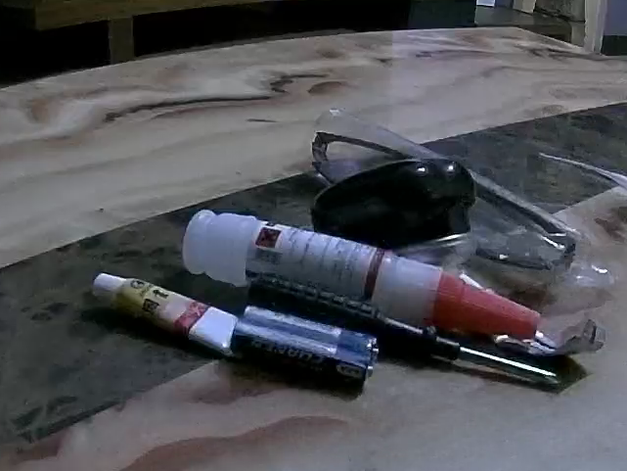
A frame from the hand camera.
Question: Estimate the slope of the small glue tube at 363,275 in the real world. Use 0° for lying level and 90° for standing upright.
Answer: 4 degrees.

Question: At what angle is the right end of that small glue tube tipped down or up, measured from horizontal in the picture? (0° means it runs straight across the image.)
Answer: Down by 16 degrees.

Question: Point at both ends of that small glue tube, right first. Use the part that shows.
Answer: 537,328 and 186,229

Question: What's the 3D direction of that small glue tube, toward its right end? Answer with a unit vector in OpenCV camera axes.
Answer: x=0.96, y=0.24, z=-0.16

